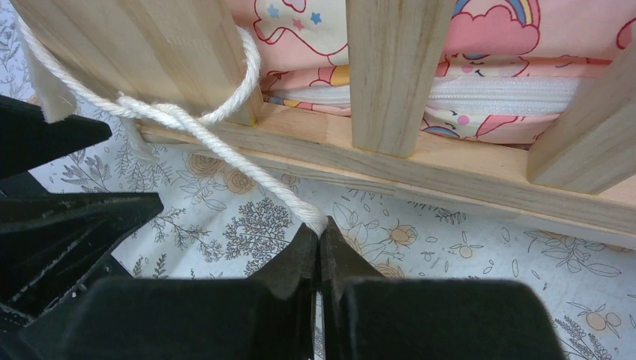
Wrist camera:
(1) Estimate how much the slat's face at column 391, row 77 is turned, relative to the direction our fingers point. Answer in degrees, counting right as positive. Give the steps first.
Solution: Normal (right, down, forward): (-0.30, 0.88, -0.37)
Fingers: (0.01, -0.76, 0.65)
Result: -18
